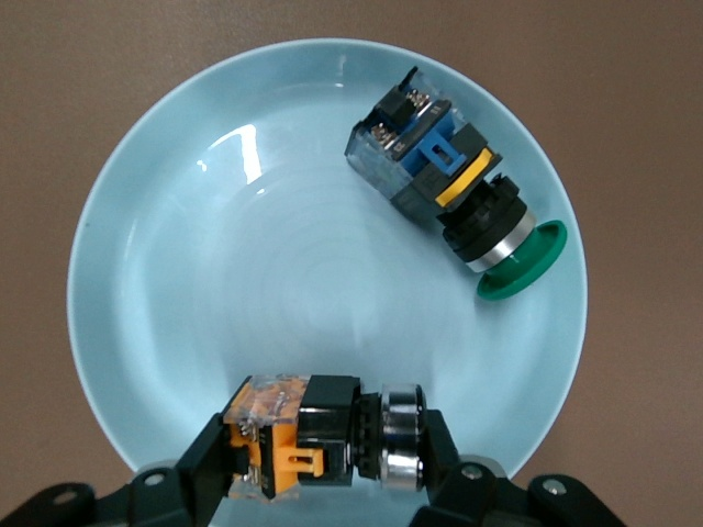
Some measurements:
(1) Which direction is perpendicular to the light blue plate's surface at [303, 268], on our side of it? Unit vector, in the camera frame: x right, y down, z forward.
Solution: [0.07, 0.03, -1.00]
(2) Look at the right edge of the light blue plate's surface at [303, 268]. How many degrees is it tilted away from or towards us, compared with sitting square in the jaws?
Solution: 5 deg away from us
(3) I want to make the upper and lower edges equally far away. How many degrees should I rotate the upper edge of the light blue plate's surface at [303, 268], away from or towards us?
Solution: turn it 3 deg away from us
